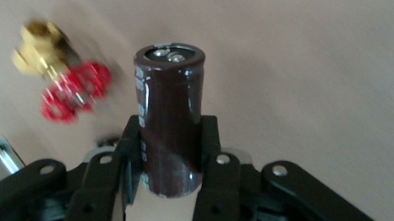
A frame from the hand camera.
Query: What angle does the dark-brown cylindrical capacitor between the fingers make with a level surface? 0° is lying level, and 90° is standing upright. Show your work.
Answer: Ends: lower (171, 197); upper (172, 44)
Axis, upper to lower (right, down, forward): x=-0.02, y=0.88, z=0.47
Up: x=-0.28, y=0.49, z=-0.83
Result: 3 degrees
